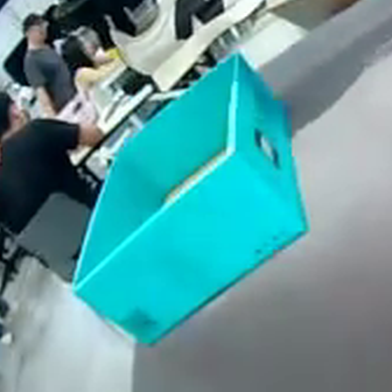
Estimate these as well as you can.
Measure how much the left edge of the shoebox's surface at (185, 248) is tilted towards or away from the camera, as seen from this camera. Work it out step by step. Normal (right, down, forward): (-0.02, 0.56, -0.83)
Result: 2° away.
